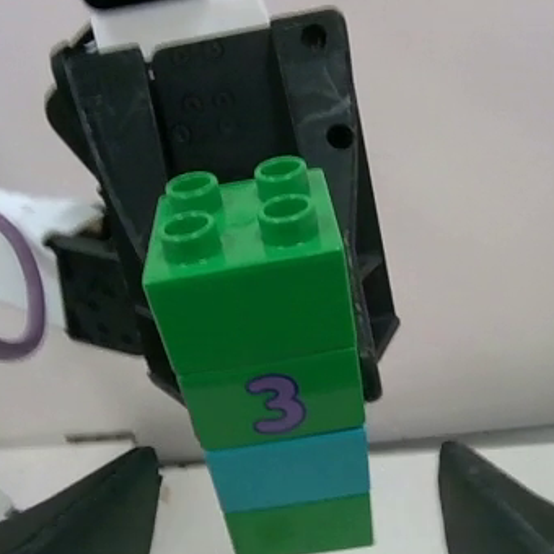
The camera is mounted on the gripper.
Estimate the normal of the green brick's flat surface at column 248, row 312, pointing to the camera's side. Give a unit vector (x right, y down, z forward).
[0.02, 0.47, -0.88]

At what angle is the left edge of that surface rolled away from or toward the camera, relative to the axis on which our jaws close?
toward by 5 deg

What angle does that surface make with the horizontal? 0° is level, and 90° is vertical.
86 deg

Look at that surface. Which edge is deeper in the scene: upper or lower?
lower

